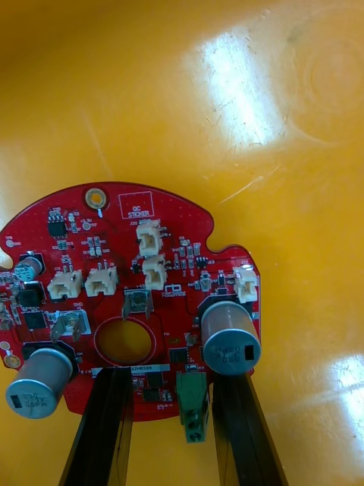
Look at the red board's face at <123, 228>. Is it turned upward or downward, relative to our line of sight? down
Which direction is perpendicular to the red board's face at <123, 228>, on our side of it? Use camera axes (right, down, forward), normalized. x=0.01, y=0.34, z=-0.94
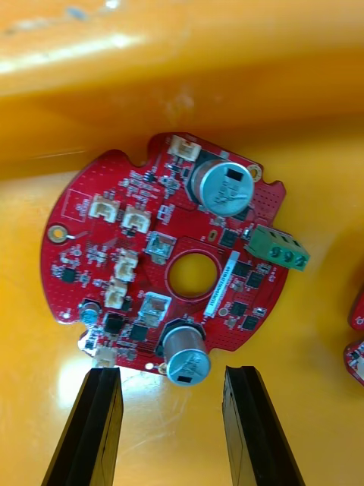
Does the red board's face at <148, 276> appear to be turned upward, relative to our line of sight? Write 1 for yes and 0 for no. 0
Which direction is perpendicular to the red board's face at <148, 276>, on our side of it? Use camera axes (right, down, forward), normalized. x=0.18, y=0.32, z=-0.93
